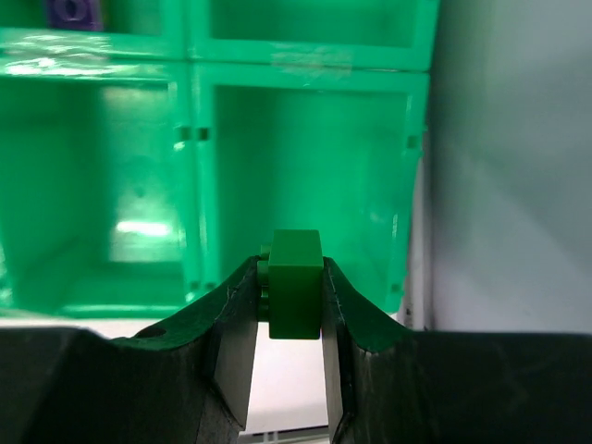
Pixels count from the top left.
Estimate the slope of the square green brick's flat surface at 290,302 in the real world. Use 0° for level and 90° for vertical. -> 3°
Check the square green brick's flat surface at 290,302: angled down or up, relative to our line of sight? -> Down
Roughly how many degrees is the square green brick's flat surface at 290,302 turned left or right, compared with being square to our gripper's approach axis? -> 1° right
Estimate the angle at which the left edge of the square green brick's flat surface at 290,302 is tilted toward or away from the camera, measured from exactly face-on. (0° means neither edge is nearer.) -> 2° away from the camera
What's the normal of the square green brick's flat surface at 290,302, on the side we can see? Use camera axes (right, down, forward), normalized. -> [-0.02, 0.32, -0.95]
